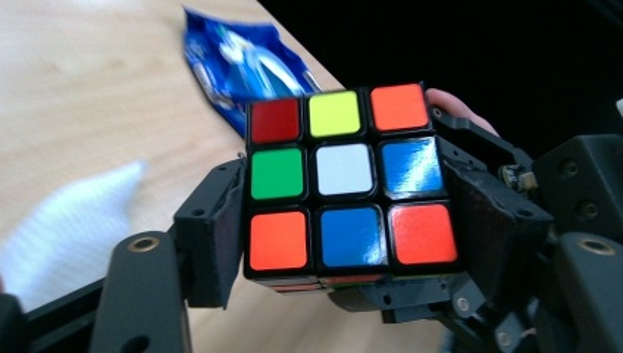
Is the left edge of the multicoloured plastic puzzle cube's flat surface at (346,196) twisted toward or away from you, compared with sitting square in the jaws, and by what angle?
away by 7 degrees
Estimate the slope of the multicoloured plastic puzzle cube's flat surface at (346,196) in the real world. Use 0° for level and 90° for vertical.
48 degrees
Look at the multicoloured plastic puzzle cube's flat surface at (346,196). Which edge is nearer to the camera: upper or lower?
lower
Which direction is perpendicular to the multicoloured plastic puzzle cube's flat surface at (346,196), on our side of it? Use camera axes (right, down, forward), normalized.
x=-0.13, y=-0.36, z=-0.92
